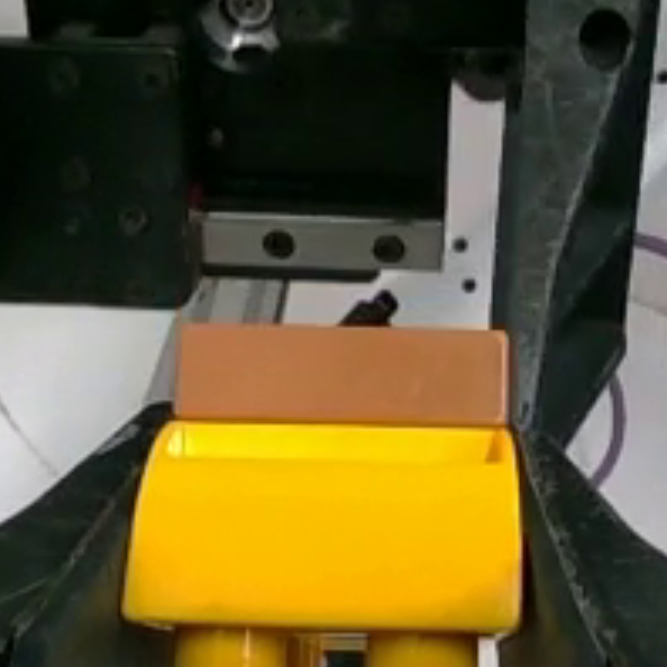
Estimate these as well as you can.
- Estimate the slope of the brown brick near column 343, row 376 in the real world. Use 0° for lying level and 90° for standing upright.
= 22°
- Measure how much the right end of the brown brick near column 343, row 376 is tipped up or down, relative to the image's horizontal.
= Down by 2°
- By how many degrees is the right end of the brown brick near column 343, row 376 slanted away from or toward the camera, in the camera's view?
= Toward by 4°
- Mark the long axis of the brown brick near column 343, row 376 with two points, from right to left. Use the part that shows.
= column 507, row 382 and column 178, row 369
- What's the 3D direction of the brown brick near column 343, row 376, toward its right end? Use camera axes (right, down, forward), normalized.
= [1.00, 0.04, -0.07]
